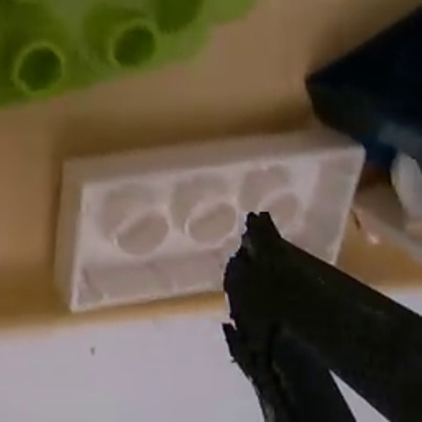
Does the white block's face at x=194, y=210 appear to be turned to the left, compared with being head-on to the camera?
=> no
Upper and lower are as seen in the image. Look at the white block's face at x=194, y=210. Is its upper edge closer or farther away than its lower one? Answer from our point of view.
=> closer
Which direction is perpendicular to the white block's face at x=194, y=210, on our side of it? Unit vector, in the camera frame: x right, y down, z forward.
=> x=0.52, y=0.51, z=-0.69
